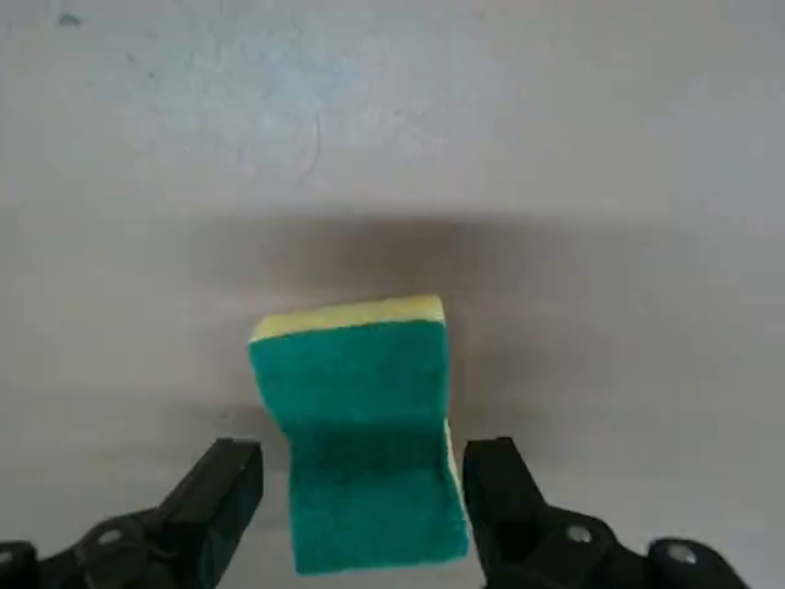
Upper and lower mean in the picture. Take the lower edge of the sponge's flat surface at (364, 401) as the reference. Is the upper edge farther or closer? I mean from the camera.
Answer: closer
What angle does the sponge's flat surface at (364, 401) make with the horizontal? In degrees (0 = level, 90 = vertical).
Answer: 6 degrees
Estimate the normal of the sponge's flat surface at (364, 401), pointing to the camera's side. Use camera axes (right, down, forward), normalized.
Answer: [-0.01, 0.31, -0.95]
